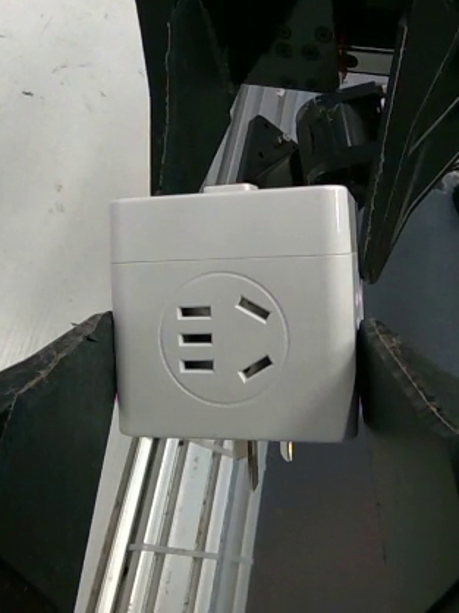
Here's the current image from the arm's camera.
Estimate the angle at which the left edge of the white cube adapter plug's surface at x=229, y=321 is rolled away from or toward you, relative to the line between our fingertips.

away from me by 11 deg

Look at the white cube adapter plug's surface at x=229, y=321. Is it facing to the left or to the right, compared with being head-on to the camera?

to the left

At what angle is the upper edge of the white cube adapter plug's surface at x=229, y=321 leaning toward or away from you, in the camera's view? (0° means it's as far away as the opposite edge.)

toward me by 7 deg

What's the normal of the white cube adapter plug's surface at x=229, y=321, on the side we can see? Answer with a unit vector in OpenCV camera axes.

[-0.26, 0.10, -0.96]

